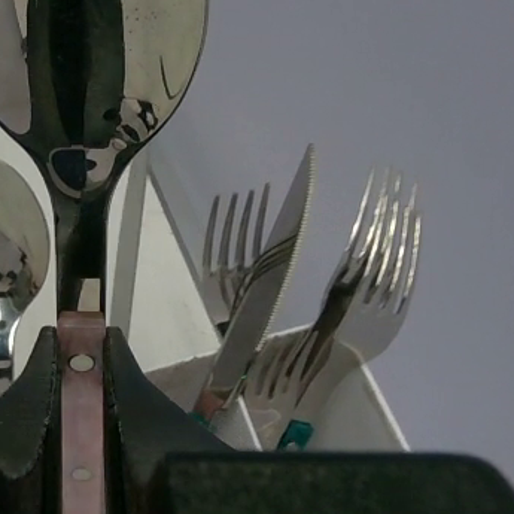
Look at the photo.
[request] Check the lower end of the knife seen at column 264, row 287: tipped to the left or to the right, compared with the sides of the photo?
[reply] left
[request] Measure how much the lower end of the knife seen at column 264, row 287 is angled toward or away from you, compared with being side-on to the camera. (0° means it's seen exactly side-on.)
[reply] 3 deg away
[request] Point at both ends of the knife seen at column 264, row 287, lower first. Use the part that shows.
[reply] column 208, row 423 and column 320, row 148
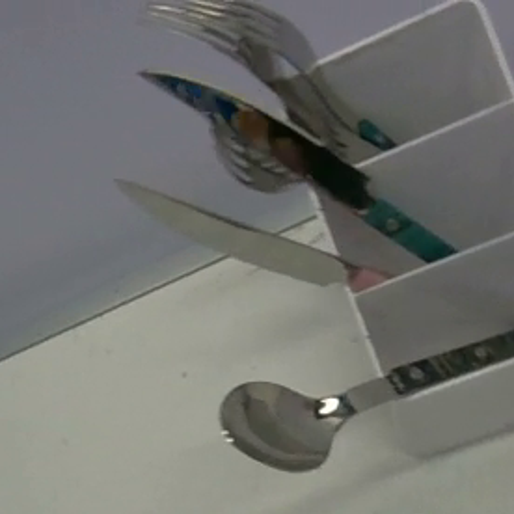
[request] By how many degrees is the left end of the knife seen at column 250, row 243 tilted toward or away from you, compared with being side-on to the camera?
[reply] 35 deg toward
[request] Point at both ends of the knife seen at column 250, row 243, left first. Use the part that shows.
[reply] column 112, row 193 and column 385, row 292
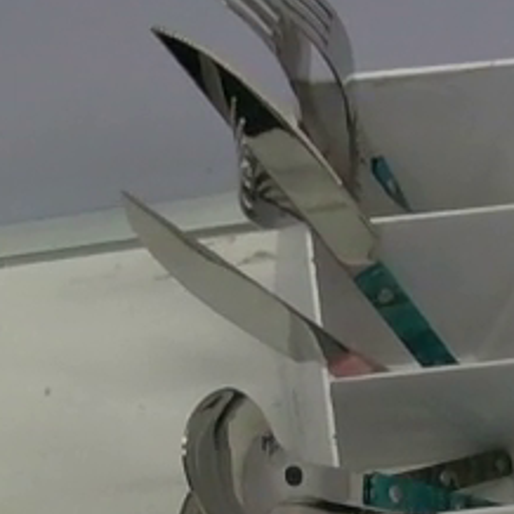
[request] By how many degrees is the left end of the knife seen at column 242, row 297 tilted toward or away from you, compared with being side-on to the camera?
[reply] 49 deg toward
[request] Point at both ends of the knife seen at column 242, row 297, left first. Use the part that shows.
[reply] column 113, row 209 and column 370, row 385
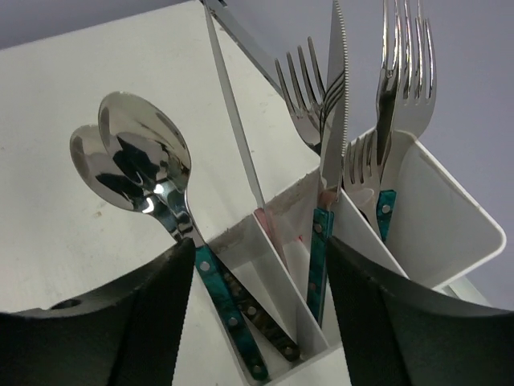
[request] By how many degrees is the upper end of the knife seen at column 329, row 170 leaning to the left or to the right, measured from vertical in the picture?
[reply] 6 deg right
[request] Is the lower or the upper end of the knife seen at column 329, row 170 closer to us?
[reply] upper
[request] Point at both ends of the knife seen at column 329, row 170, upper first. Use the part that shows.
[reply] column 347, row 0 and column 311, row 323
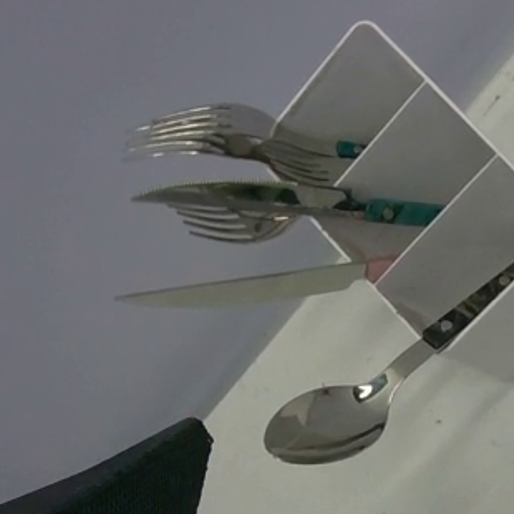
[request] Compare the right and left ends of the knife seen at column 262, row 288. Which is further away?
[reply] right
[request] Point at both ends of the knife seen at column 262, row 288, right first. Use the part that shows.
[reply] column 393, row 270 and column 118, row 307
